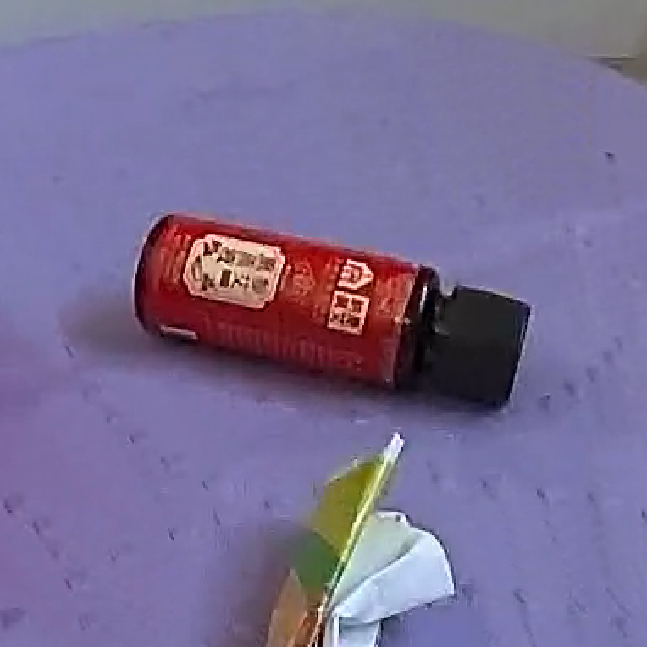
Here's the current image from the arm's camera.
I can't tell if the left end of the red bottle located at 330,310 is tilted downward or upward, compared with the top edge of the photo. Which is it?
Up

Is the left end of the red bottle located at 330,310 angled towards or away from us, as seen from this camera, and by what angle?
9 degrees away

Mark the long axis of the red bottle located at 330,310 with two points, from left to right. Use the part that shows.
139,263 and 518,365

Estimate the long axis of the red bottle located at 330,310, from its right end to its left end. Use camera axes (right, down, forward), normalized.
[-0.95, -0.26, 0.15]

